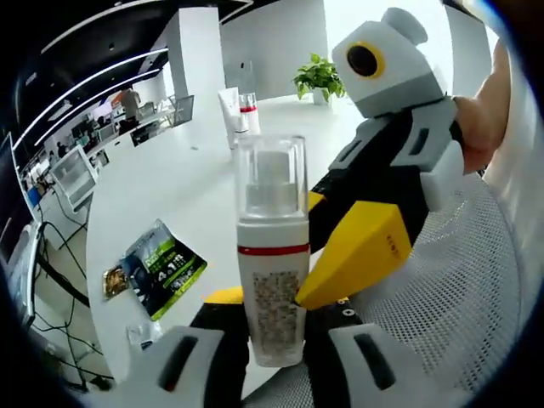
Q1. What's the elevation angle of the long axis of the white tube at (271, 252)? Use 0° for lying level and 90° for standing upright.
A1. 54°

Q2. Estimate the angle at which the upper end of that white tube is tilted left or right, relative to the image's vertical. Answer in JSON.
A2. {"direction": "right", "degrees": 1}

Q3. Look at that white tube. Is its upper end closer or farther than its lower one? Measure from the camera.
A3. closer

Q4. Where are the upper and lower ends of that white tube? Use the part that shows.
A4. (273, 135) and (270, 366)

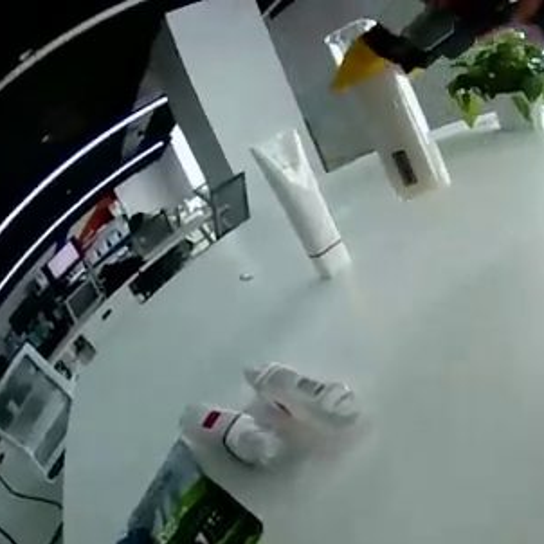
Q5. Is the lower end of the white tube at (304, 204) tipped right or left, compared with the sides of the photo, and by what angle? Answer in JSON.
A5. {"direction": "right", "degrees": 25}

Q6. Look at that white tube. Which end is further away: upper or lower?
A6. the lower end

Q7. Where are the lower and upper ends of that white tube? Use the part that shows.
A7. (336, 274) and (273, 136)

